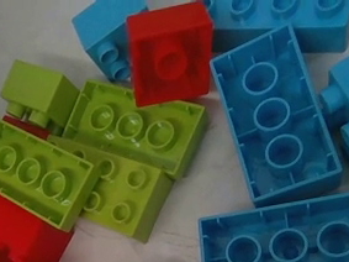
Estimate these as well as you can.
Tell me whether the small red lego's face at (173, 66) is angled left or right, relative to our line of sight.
right

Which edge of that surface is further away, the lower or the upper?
lower

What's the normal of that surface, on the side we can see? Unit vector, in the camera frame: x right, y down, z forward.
(0.12, 0.57, -0.81)

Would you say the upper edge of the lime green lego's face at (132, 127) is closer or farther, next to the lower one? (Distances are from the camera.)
farther

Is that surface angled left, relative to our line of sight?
yep

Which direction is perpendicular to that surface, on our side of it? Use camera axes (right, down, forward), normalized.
(-0.32, -0.30, -0.90)

